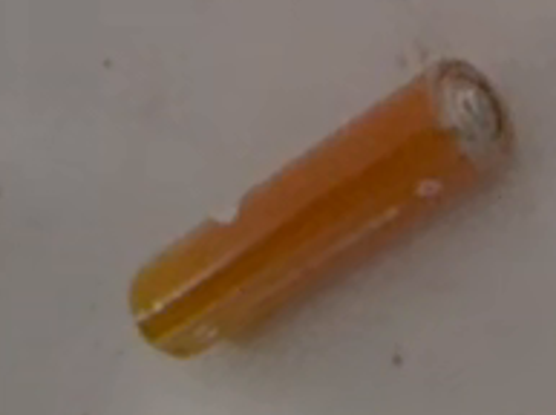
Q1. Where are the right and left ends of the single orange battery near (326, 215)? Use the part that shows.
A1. (500, 97) and (142, 339)

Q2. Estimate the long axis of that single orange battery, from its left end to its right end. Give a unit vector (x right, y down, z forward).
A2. (0.65, -0.43, -0.63)

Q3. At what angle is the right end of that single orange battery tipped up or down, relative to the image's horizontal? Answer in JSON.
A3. {"direction": "up", "degrees": 34}

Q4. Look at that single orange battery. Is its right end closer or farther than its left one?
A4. Closer.

